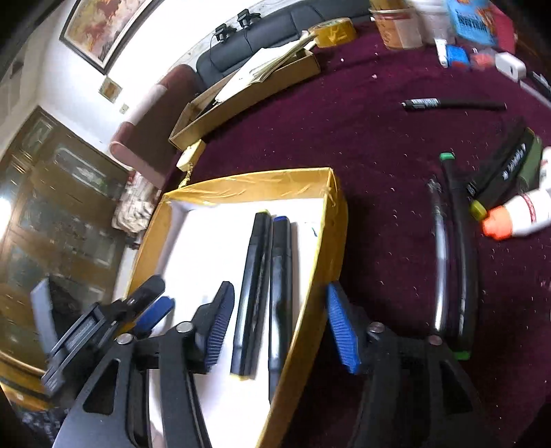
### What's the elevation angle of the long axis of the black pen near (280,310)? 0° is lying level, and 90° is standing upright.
1 deg

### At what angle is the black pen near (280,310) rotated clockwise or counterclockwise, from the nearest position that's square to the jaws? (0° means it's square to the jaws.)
4 deg clockwise

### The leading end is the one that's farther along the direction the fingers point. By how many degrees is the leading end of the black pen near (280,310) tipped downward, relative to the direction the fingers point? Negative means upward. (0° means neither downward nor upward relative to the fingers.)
-48

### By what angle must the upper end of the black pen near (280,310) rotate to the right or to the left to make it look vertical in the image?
turn it 3 deg to the left

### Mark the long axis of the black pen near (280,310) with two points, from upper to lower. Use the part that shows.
(284,216) and (275,402)

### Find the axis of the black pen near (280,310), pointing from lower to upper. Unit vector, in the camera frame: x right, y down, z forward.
(0.05, -0.87, 0.49)

